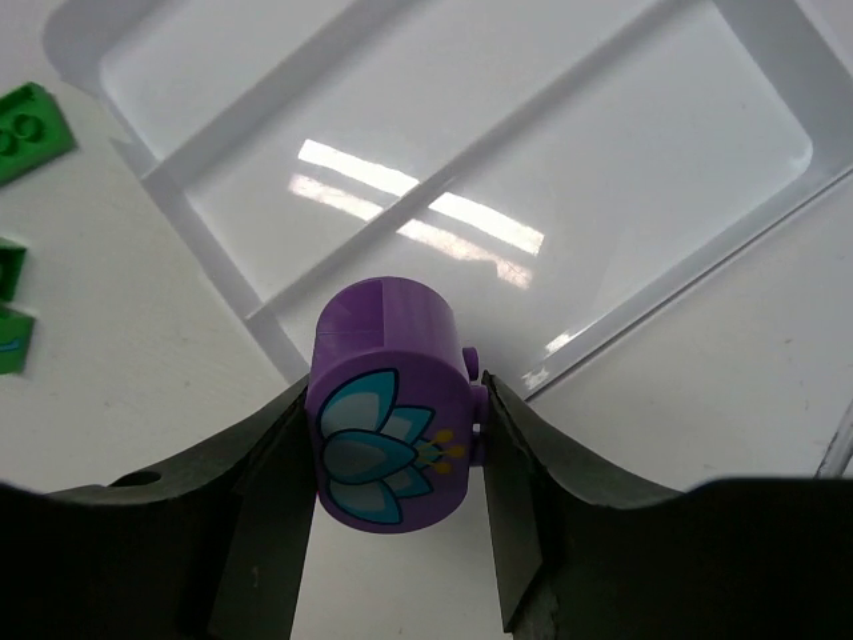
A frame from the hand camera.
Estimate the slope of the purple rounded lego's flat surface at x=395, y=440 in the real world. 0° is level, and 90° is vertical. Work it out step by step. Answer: Normal (right, down, forward): x=0.06, y=0.44, z=-0.90
Up: x=-0.08, y=0.09, z=-0.99
Result: 22 degrees
